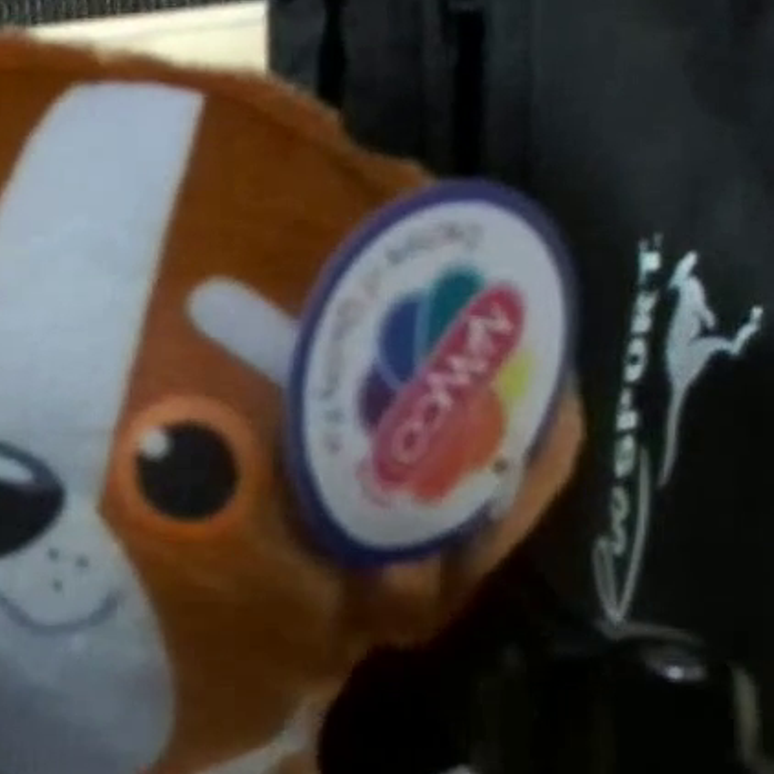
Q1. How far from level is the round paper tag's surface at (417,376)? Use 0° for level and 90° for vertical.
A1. 10 degrees

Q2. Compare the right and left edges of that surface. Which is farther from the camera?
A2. Right

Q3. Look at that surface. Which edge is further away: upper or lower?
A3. Lower

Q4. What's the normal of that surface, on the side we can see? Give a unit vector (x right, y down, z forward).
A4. [0.55, 0.21, -0.81]

